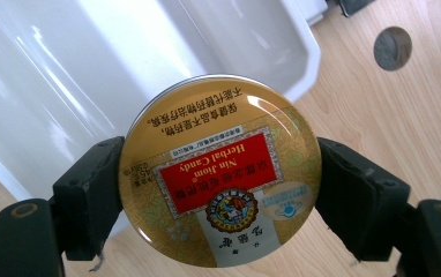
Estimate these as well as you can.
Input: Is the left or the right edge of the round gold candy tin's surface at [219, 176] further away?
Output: right
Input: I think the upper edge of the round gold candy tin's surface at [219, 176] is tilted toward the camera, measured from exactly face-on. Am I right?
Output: yes
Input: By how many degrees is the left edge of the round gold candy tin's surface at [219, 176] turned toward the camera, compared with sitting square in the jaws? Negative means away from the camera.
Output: 2
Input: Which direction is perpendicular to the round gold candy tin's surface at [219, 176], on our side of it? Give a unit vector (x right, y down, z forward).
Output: [0.14, 0.25, -0.96]
